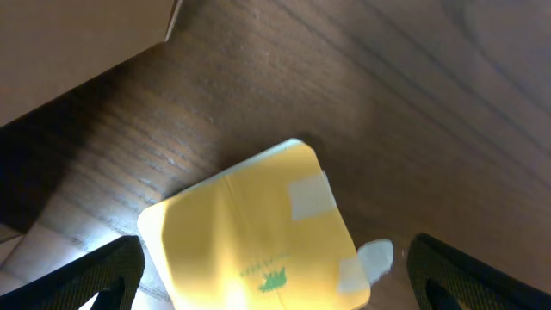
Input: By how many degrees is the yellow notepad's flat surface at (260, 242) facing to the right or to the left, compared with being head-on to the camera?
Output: Right by 6°
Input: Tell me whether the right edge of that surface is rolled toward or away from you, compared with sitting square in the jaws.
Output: Away
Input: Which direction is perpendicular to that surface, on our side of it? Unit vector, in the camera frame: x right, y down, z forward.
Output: (0.15, -0.03, -0.99)
